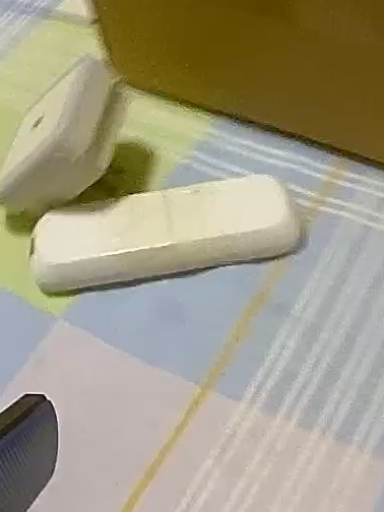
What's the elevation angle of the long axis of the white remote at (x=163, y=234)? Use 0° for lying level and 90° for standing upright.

0 degrees.

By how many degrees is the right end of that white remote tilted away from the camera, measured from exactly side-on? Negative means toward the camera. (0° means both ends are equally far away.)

-3

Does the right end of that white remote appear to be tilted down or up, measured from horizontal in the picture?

Up.

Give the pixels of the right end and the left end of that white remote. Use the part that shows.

(x=297, y=205) and (x=30, y=263)

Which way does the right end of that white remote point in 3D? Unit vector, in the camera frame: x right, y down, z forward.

[0.98, -0.21, -0.01]

